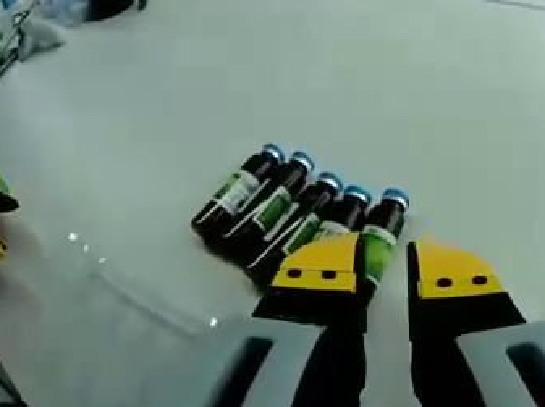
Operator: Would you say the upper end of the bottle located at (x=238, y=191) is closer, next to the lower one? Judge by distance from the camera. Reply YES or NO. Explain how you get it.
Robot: Ends: upper (x=278, y=147); lower (x=199, y=235)
Axis, lower to upper (right, down, forward): x=0.59, y=-0.72, z=0.36
Result: NO
